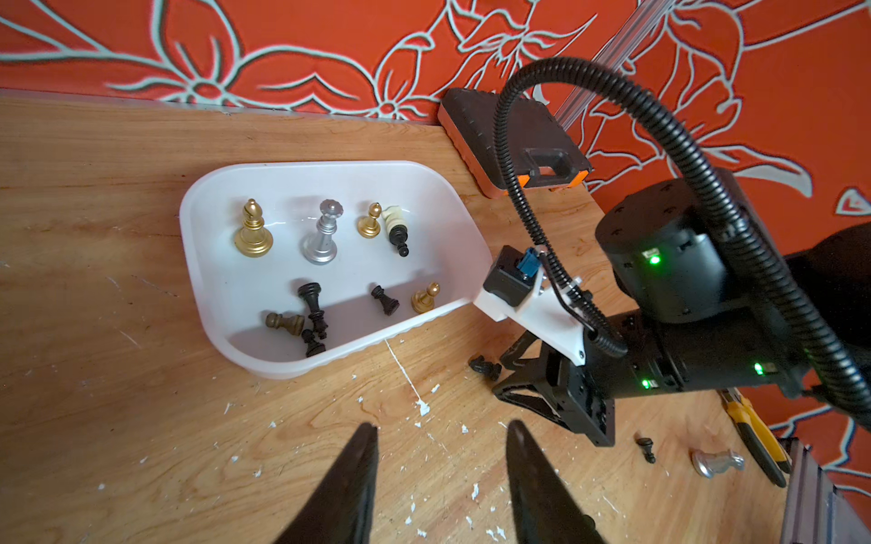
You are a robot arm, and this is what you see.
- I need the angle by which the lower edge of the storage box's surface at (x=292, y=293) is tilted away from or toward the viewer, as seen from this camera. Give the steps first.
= Normal (right, down, forward): [0.42, -0.49, -0.76]
Result: 26° toward the viewer.
